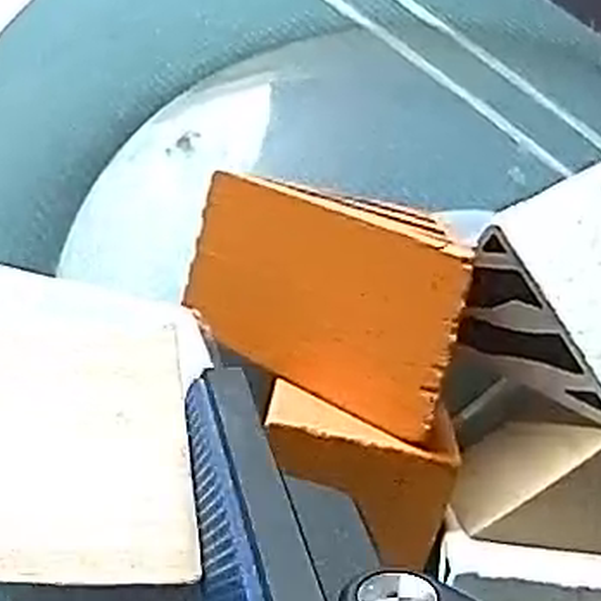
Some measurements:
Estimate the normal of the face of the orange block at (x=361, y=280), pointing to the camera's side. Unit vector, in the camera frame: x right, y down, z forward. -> (-0.60, -0.07, -0.80)
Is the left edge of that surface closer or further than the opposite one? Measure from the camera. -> further
